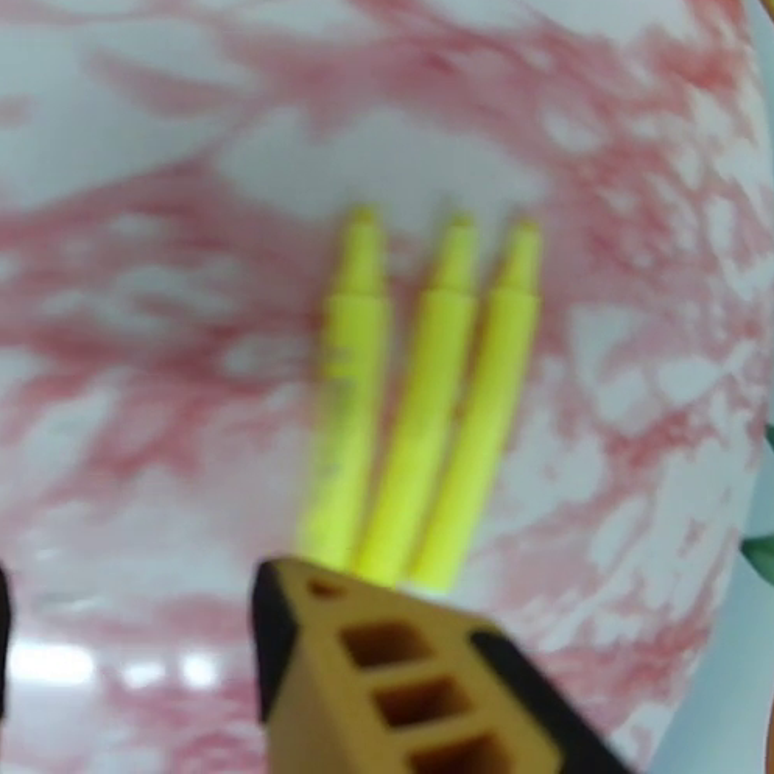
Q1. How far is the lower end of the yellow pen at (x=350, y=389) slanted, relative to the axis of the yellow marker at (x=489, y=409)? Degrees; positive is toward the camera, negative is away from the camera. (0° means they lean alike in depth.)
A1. -5

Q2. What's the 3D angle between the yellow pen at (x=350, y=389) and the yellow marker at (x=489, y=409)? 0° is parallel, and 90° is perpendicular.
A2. 11°

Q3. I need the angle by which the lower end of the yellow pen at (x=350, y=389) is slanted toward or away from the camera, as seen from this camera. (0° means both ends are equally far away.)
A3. away from the camera by 3°

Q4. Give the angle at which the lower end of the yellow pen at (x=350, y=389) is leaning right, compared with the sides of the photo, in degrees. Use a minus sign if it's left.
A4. -6

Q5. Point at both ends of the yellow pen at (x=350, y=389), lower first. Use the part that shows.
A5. (x=323, y=567) and (x=364, y=209)

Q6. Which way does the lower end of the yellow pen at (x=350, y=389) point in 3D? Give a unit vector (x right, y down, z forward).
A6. [-0.09, 0.99, 0.04]

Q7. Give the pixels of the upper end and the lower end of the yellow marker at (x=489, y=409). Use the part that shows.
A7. (x=527, y=222) and (x=429, y=588)

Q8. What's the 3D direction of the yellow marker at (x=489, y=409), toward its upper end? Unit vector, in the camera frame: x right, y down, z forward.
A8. [0.26, -0.96, 0.05]

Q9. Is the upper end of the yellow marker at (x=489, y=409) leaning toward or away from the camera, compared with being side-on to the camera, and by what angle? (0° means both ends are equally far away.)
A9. away from the camera by 4°

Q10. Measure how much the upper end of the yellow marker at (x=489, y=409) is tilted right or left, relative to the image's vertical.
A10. right by 15°

